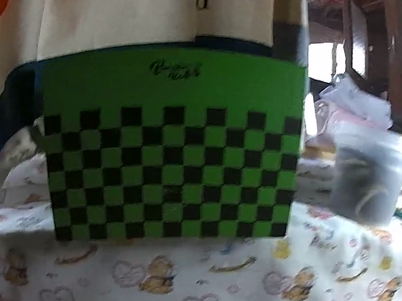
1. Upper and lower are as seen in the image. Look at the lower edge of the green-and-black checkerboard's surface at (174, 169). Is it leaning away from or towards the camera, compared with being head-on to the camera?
away from the camera
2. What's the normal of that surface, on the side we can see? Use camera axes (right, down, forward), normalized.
(0.13, 0.13, -0.98)
